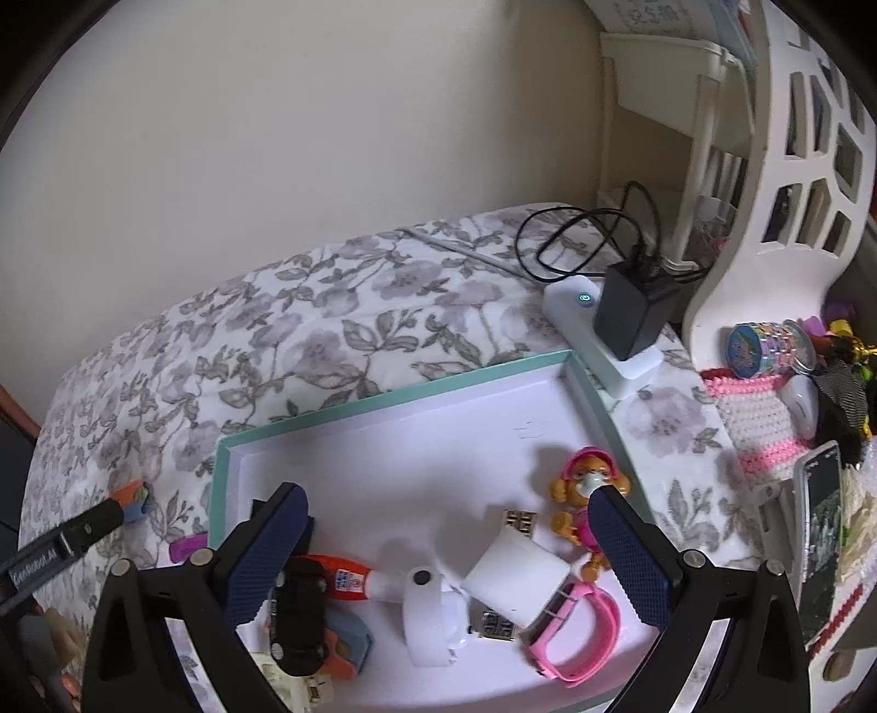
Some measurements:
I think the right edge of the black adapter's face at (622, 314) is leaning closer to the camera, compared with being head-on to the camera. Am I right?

yep

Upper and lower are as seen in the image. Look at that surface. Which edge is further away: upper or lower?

the lower edge

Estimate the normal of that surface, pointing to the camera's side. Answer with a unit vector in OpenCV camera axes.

[-0.90, 0.41, -0.16]

